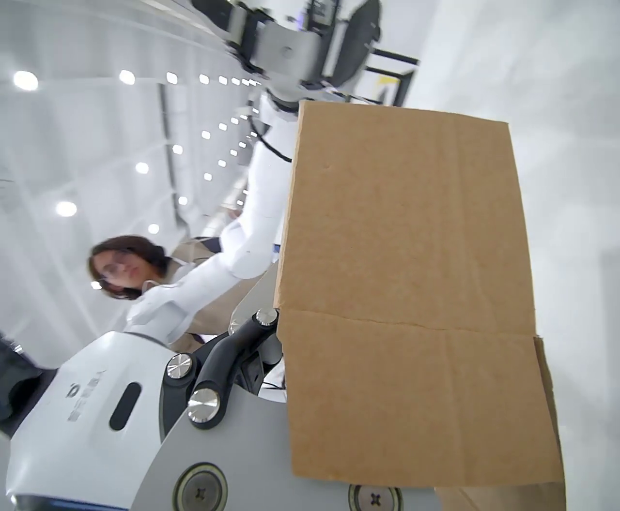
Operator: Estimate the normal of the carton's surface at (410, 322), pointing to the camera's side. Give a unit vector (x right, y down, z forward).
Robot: (-0.01, -0.32, -0.95)
